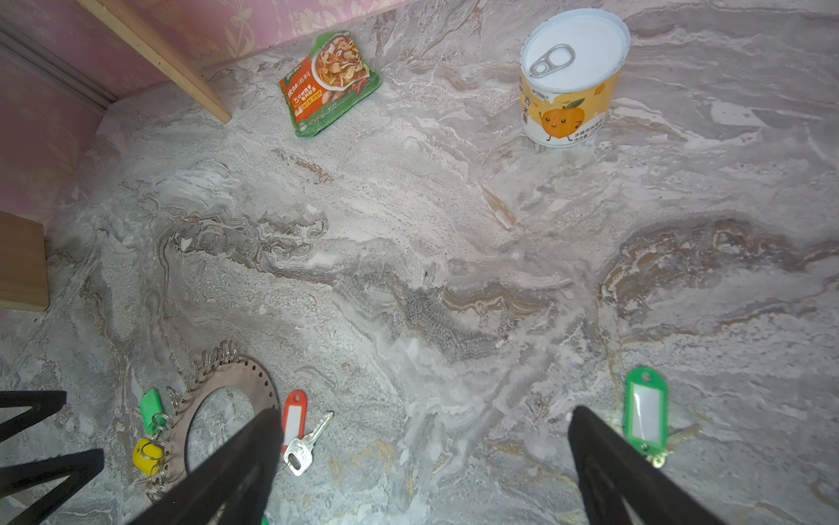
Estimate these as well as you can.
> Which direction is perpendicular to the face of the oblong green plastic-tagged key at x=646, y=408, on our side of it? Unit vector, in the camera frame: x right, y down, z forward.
(-0.35, -0.37, -0.86)
